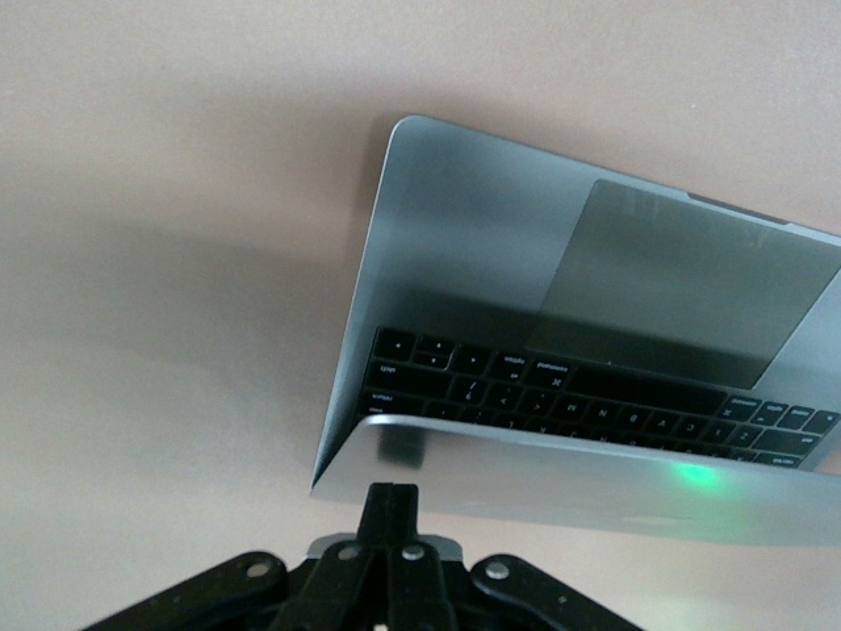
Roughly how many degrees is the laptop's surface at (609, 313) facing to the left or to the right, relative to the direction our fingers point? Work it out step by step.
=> Normal (right, down, forward): (0.08, 0.50, -0.86)
Fingers: (0.01, -0.08, 1.00)
Result: 5° right.
